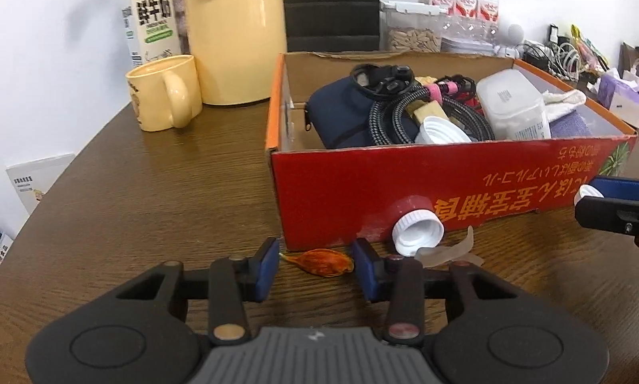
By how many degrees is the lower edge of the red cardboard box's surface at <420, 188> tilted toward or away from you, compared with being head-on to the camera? away from me by 44°
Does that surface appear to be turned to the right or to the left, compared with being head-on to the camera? to the right
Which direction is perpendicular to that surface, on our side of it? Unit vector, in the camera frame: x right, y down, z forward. (0.10, 0.66, -0.74)
